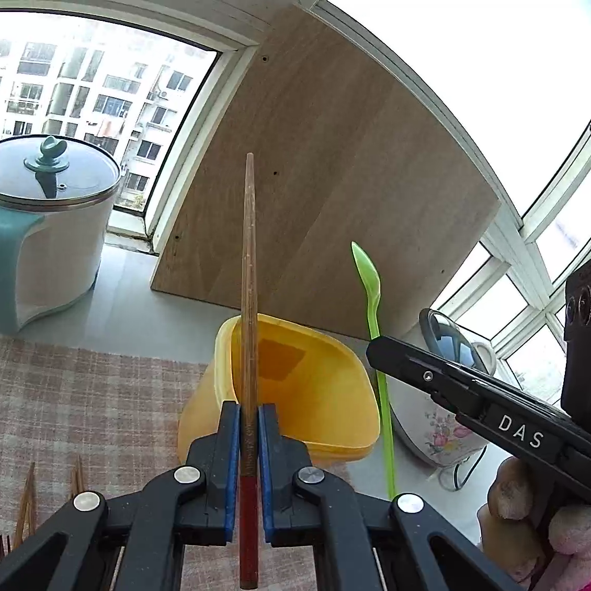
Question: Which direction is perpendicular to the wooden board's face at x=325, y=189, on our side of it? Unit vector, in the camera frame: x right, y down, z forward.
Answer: x=0.36, y=0.58, z=-0.73

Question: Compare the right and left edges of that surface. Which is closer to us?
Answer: left

